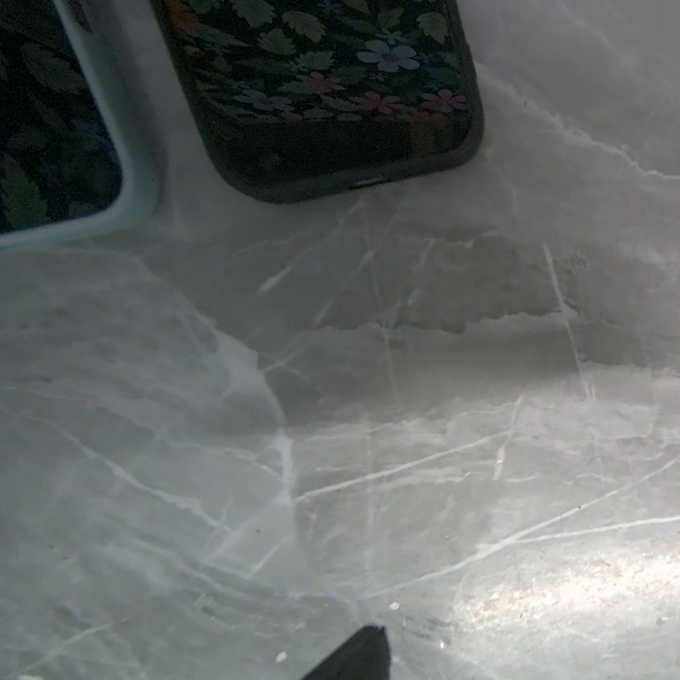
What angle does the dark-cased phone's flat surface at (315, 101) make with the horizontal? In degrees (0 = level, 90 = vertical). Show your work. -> Normal (right, down, forward): x=-0.31, y=0.10, z=-0.94
Up: x=-0.34, y=0.06, z=-0.94
Result: 3 degrees
